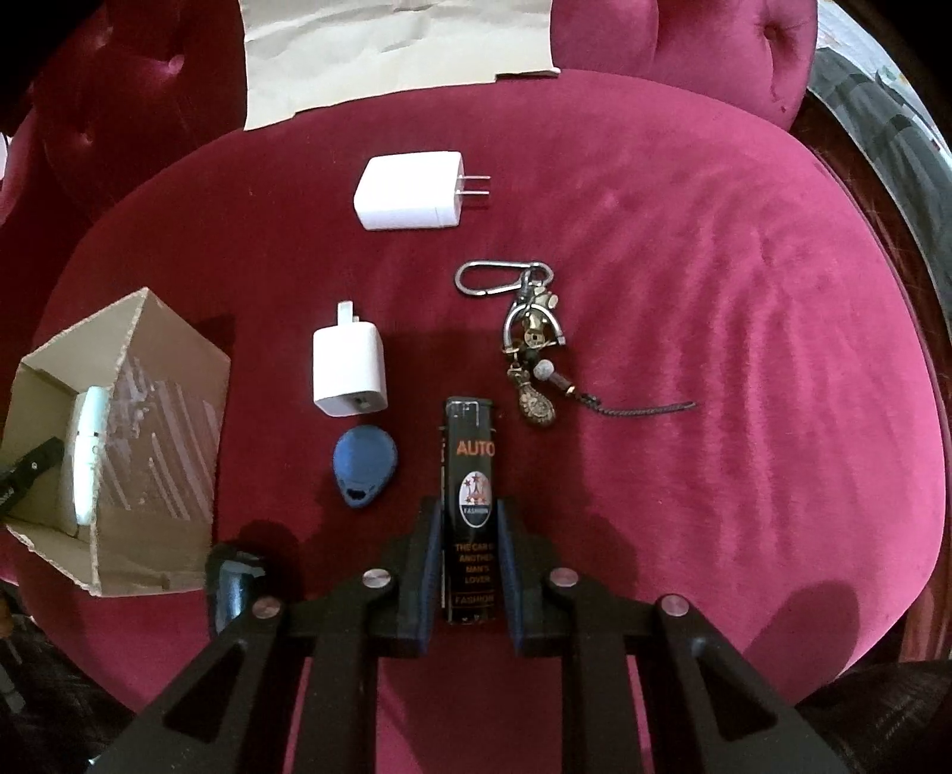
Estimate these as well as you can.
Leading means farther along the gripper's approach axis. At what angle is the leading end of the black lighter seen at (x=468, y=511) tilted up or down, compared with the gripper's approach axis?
60 deg up
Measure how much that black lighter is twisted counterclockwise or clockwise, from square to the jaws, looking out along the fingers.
1 deg counterclockwise
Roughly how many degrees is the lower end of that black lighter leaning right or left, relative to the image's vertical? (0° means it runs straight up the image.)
1 deg right
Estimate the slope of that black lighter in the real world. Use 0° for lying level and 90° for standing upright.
0 deg
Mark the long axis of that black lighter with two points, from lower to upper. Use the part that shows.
(x=471, y=624) and (x=466, y=396)
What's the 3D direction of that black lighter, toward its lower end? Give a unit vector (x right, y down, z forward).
x=0.02, y=0.95, z=-0.32
